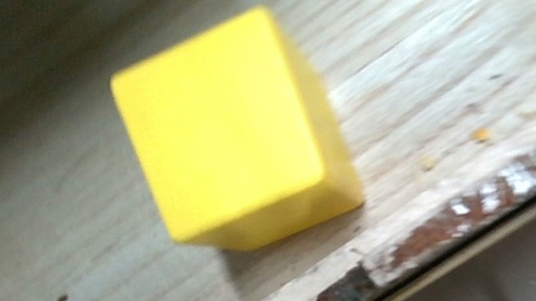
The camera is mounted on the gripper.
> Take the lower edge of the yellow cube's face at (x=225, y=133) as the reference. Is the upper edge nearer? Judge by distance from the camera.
No.
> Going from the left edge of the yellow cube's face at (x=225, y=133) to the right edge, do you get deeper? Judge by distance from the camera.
No.
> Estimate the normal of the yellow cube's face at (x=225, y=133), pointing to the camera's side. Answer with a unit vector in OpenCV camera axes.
(-0.36, -0.19, -0.91)
